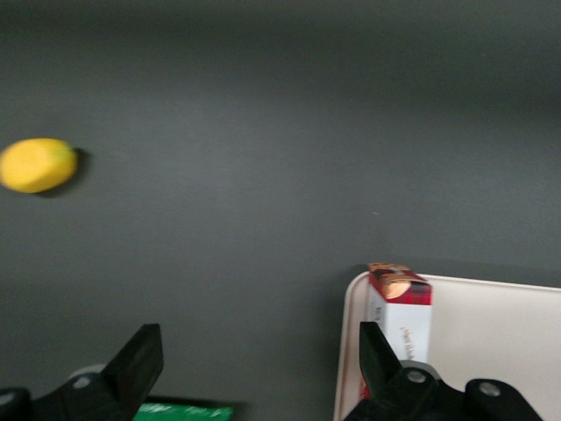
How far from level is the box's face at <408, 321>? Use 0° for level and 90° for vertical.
3°
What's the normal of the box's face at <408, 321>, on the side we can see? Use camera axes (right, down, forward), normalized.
x=-0.09, y=-0.03, z=-1.00
